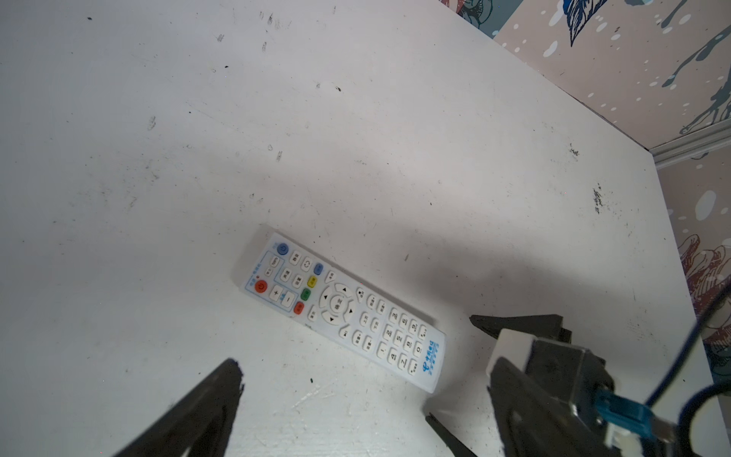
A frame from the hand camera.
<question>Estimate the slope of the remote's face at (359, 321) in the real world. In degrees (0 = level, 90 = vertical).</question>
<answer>7°</answer>
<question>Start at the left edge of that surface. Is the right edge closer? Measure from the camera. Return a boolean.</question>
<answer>false</answer>
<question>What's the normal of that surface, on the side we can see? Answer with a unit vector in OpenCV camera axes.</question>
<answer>(0.31, -0.32, -0.89)</answer>
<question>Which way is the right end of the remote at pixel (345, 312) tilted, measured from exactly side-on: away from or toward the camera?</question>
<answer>away from the camera</answer>
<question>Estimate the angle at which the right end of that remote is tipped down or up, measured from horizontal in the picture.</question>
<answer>32° down</answer>
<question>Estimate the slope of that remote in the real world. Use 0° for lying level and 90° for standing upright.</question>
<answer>6°</answer>
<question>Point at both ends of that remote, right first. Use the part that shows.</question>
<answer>(441, 371) and (257, 257)</answer>
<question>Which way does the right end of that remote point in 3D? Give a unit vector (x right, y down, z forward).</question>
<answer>(0.84, 0.52, 0.11)</answer>
